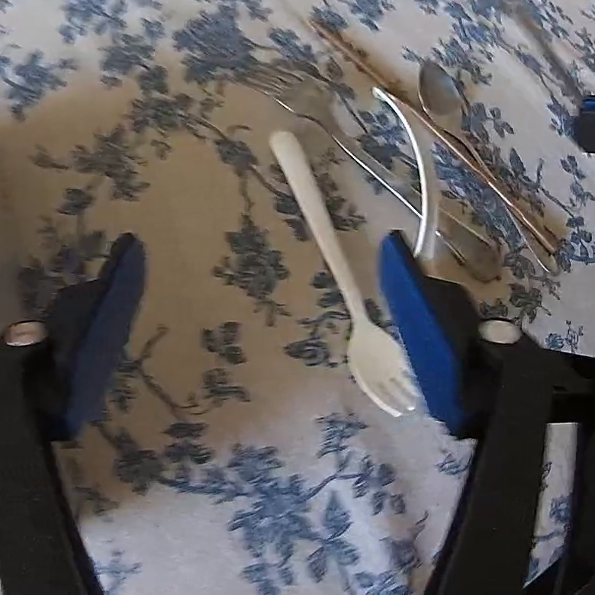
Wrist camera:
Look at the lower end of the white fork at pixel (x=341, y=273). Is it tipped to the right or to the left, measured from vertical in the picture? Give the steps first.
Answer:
Ends: lower (x=399, y=415); upper (x=281, y=129)
Result: right
